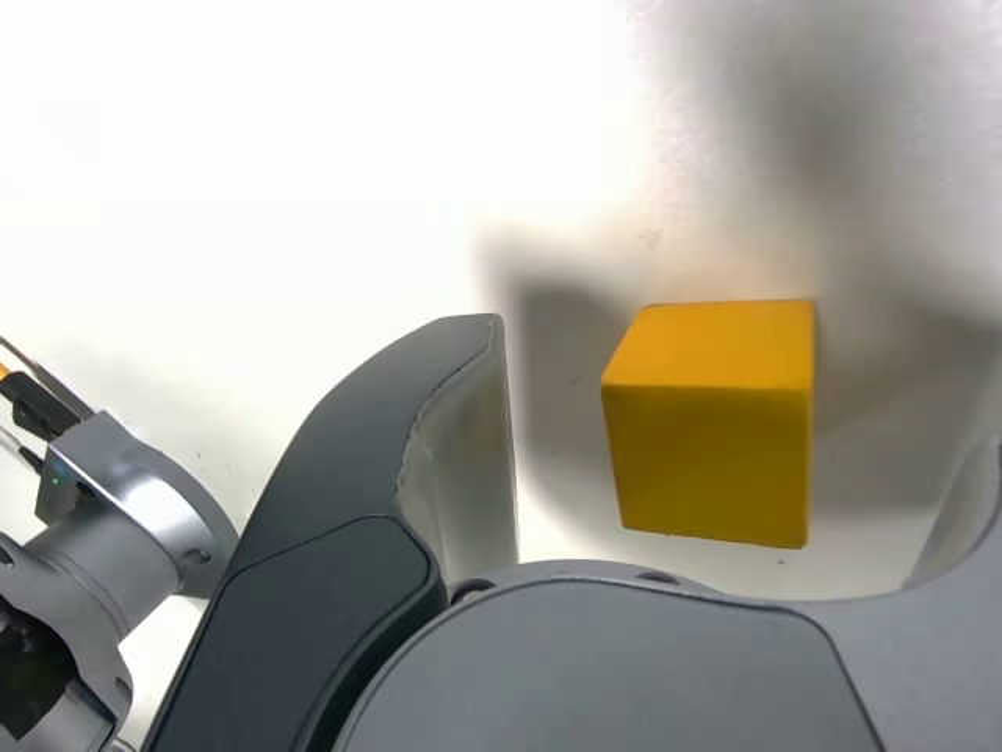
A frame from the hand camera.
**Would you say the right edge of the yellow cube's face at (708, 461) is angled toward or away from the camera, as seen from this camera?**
Toward

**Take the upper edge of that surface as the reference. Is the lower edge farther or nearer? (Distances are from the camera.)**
Farther

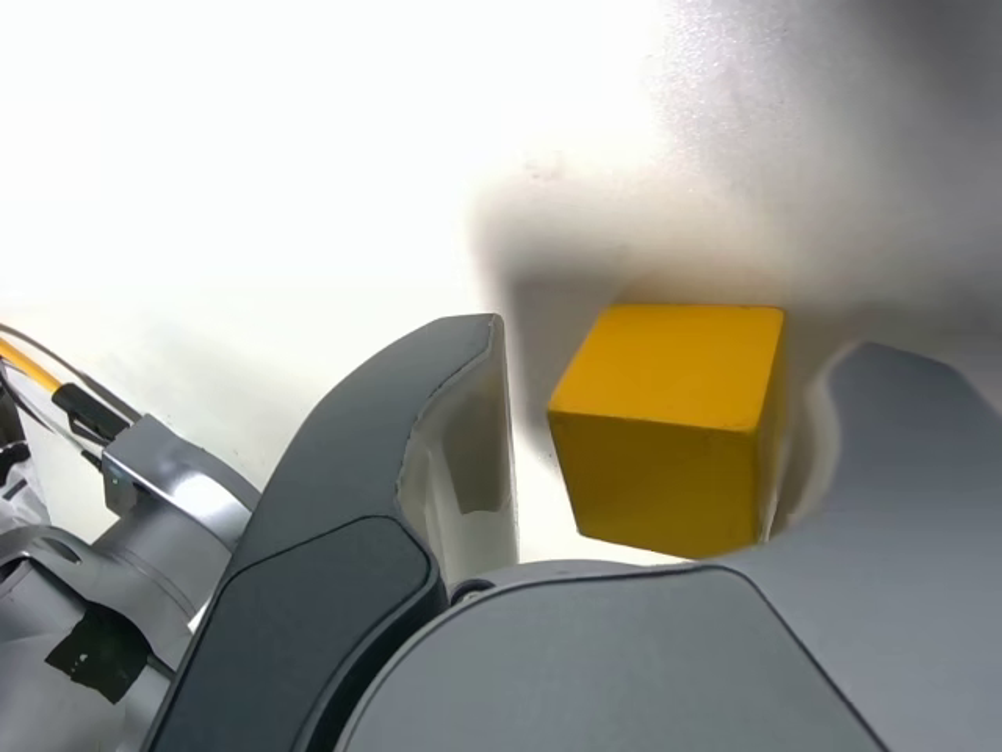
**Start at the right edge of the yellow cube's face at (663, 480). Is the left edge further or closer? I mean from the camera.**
Further

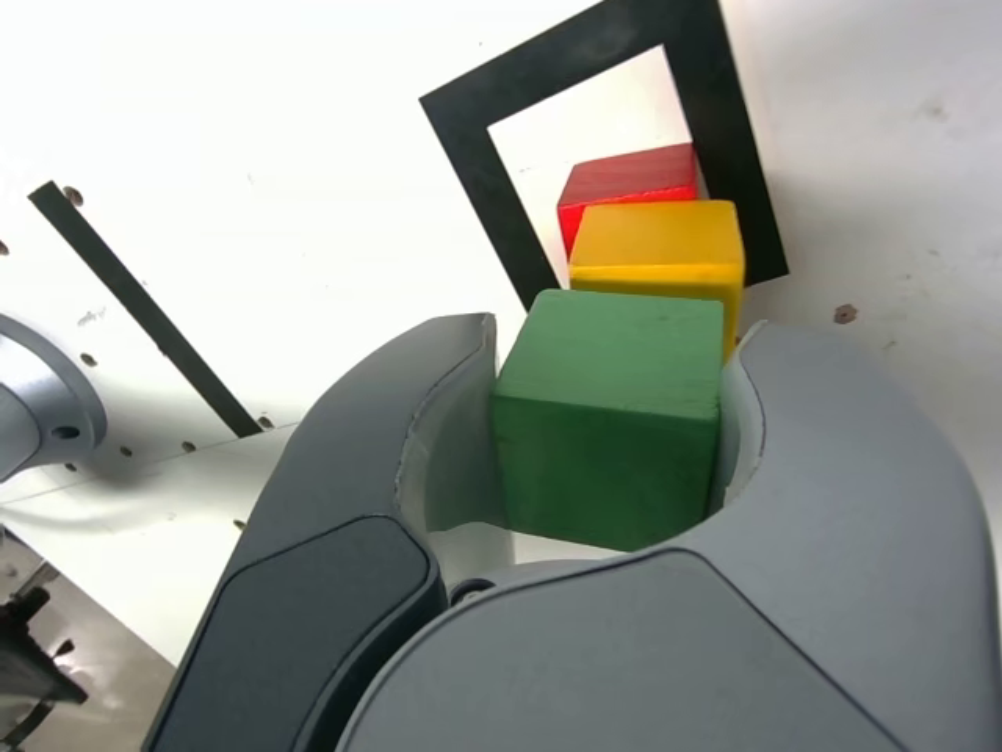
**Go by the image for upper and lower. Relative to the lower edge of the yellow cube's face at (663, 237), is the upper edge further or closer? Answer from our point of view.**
Further

